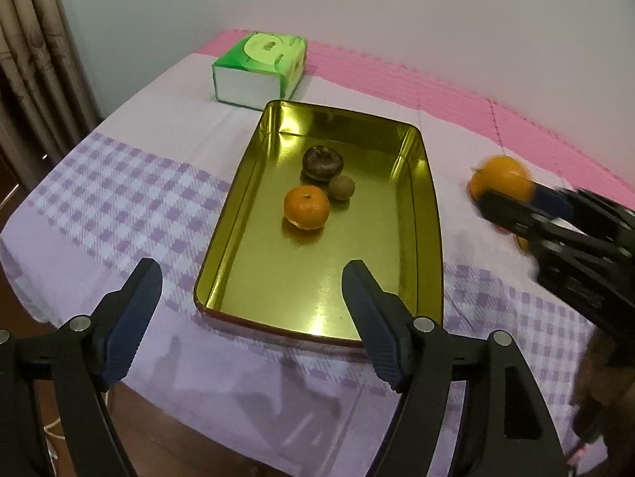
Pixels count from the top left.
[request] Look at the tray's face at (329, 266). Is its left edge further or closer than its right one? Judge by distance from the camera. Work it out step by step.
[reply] Normal (right, down, forward): x=0.15, y=-0.49, z=-0.86
Result: Closer
